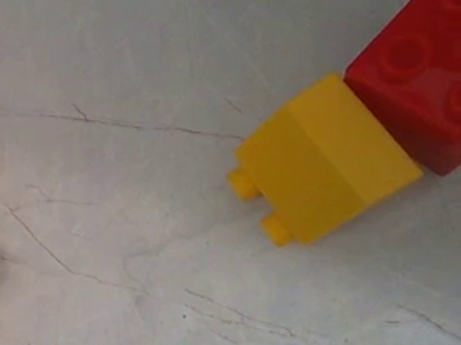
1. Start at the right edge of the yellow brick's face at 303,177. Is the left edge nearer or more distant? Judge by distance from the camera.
More distant
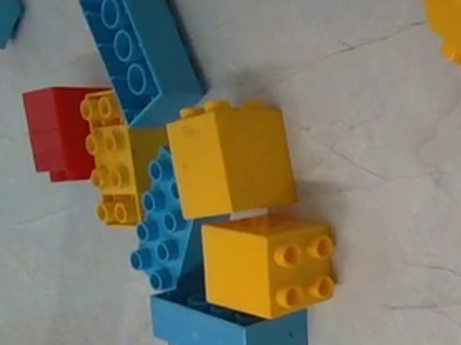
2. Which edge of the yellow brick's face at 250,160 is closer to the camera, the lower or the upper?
The lower edge
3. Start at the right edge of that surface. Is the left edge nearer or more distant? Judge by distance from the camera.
Nearer
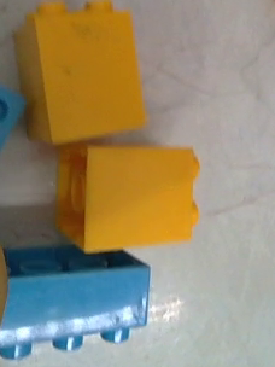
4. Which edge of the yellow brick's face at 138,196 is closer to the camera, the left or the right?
The left edge
